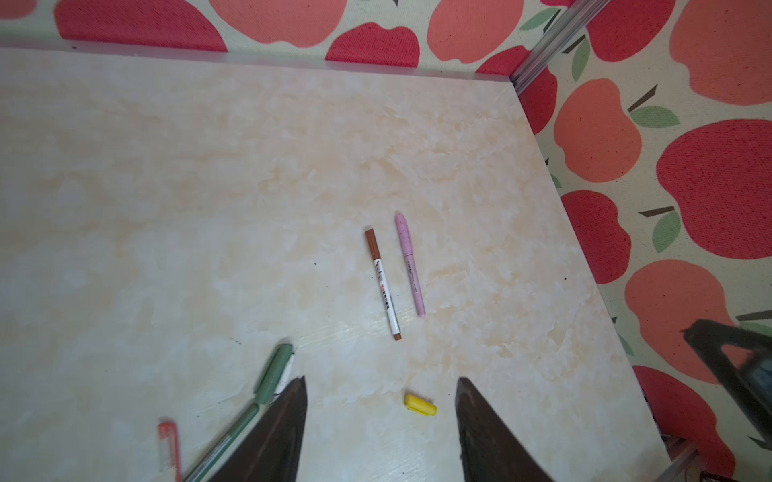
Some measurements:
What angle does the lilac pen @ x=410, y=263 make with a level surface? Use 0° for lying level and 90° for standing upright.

2°.

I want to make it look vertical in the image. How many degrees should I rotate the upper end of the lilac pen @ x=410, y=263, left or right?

Turn it right by 13°.

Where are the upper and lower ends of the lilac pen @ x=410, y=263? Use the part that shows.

x=399, y=212 and x=422, y=317

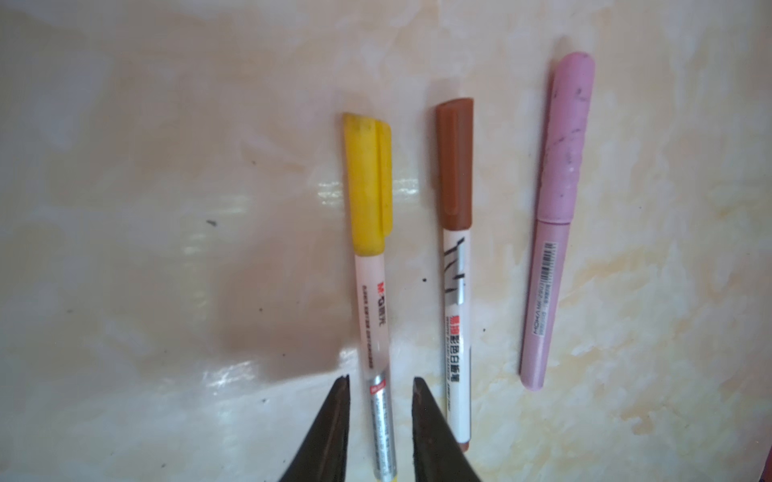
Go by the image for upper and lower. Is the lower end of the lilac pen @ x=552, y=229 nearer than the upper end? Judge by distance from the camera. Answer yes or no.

No.

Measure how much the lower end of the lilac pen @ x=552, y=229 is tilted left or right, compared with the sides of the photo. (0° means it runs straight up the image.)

Left by 8°.

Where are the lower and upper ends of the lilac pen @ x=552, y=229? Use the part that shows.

x=529, y=389 and x=577, y=52

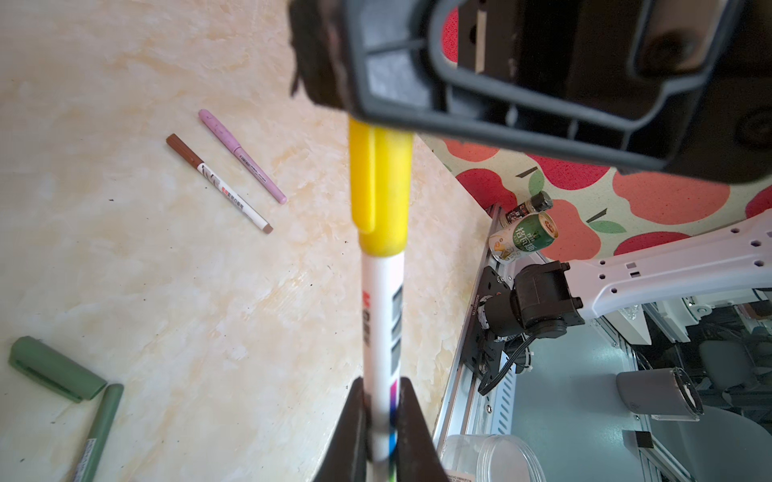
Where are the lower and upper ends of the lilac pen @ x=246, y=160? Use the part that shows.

x=285, y=202 and x=200, y=110

